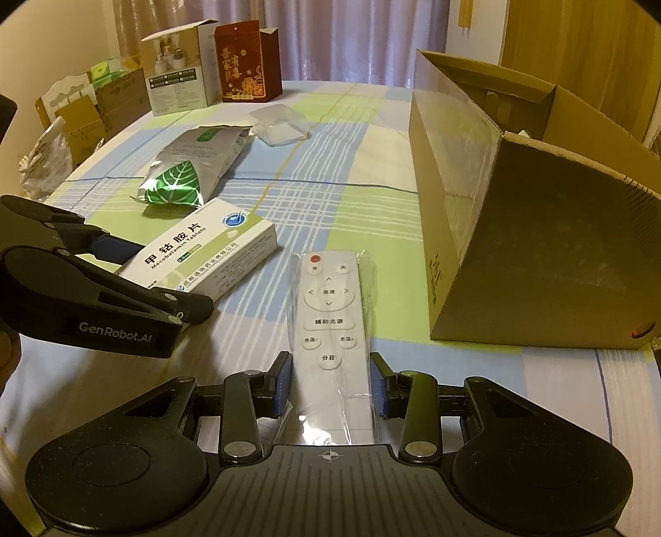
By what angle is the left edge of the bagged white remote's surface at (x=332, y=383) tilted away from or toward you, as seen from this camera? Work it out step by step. Normal (right, down, forward): (-0.06, -0.72, -0.69)
Result: away by 3 degrees
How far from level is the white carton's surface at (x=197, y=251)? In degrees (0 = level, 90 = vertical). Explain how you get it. Normal (right, down, forward): (0.02, -0.68, -0.73)
Up: (-0.01, -0.68, -0.73)
Result: 1 degree
